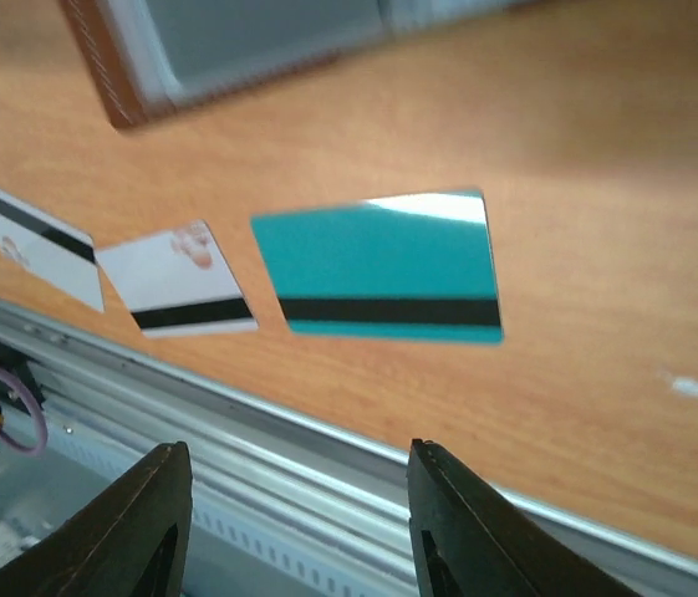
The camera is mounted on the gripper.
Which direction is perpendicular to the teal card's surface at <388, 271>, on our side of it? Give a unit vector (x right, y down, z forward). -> [-0.41, 0.54, -0.74]
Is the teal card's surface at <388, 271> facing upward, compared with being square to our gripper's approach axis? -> No.
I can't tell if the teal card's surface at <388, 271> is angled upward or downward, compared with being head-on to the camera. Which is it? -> Downward.
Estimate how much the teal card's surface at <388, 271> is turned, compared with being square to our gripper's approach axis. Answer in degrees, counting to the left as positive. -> 29
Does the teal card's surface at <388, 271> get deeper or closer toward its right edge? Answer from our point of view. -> Closer.
